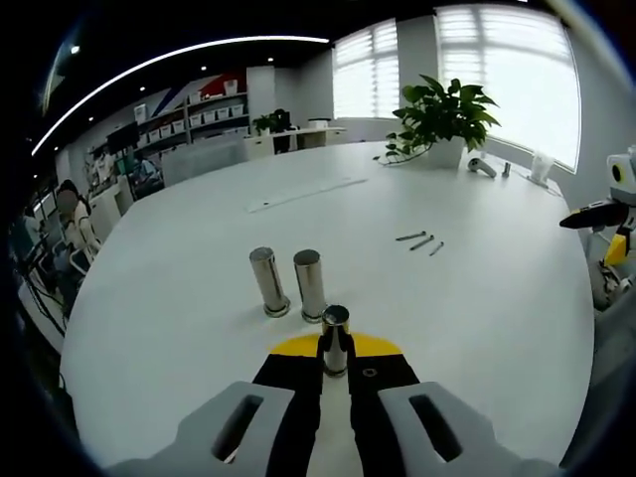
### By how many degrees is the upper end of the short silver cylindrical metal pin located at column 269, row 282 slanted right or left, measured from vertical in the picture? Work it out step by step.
Ends: upper column 259, row 248; lower column 280, row 316
Result: 17 degrees left

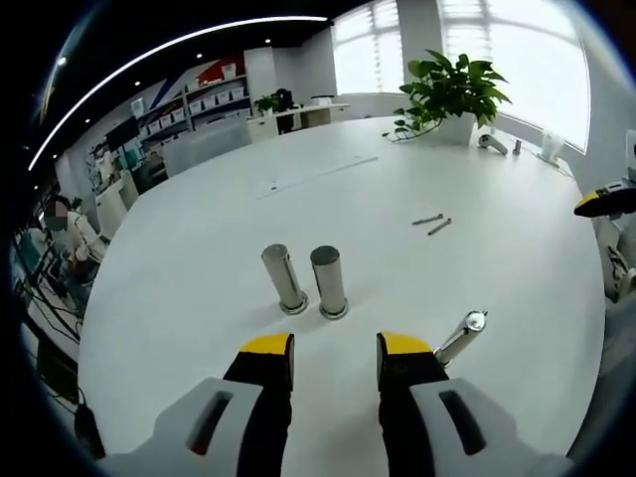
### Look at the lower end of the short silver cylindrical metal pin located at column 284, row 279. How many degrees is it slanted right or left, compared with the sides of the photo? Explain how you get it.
Ends: lower column 298, row 313; upper column 271, row 245
Result: 21 degrees right

